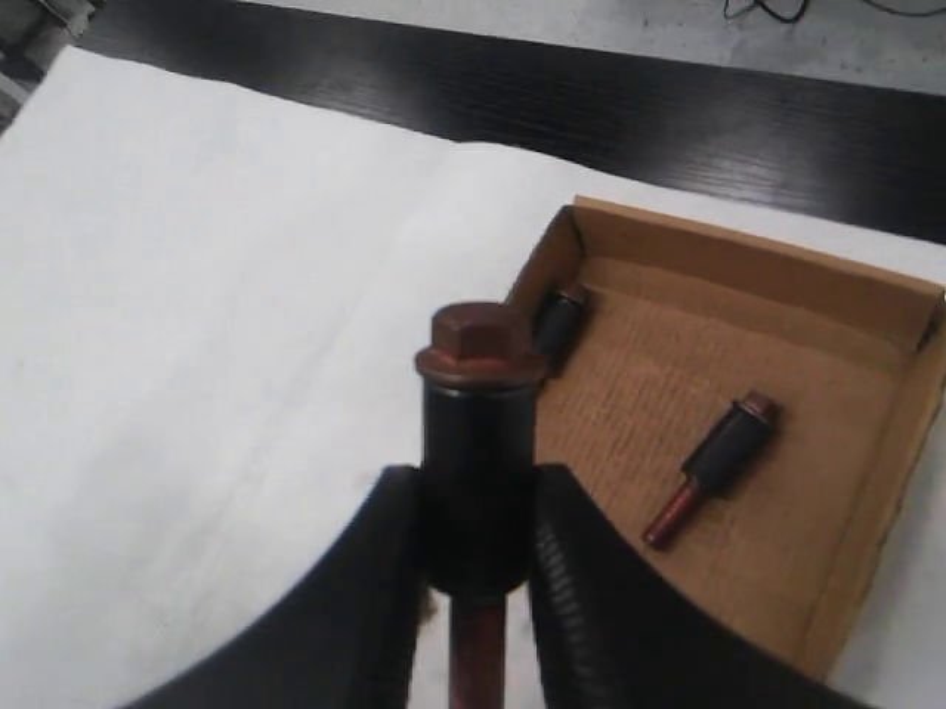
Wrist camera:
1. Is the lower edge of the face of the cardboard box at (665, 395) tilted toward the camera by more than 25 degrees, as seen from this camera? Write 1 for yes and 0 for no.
0
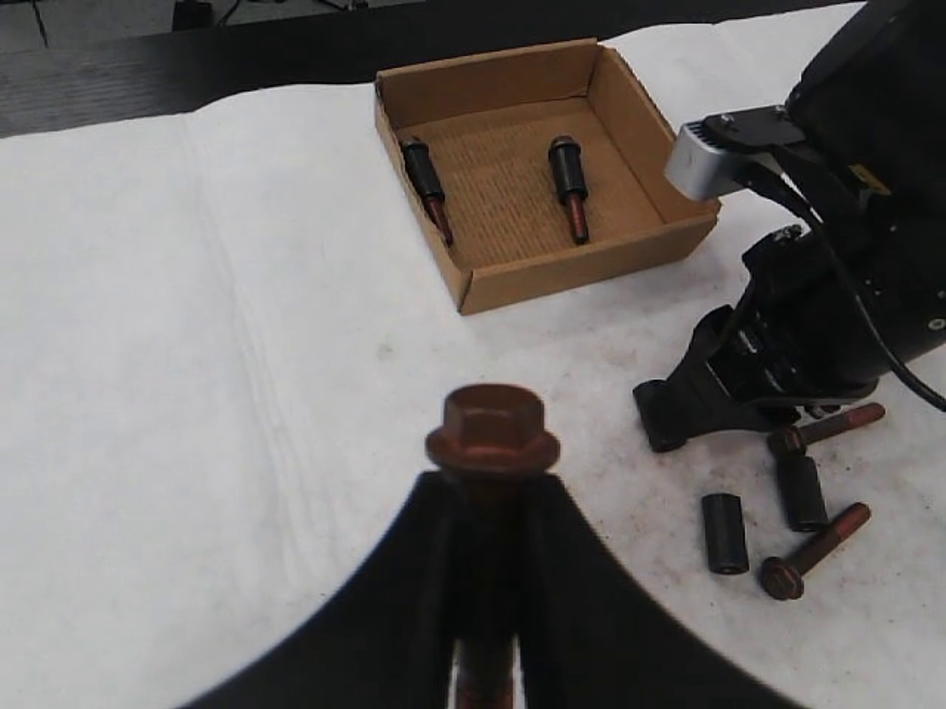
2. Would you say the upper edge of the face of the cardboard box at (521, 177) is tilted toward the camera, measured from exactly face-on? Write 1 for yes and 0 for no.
0
